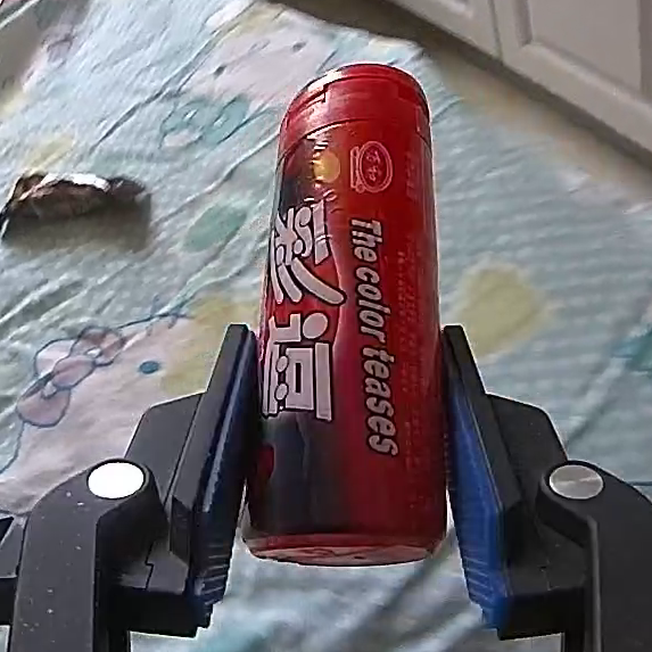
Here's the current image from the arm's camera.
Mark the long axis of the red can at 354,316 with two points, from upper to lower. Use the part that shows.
352,63 and 354,567

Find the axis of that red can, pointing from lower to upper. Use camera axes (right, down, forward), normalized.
(0.02, -0.90, 0.43)

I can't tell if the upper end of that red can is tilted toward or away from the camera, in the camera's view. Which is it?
Away from the camera.

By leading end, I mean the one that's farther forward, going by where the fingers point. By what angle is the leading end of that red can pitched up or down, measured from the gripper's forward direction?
38° up.

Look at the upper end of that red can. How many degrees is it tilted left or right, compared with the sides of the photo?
0°.

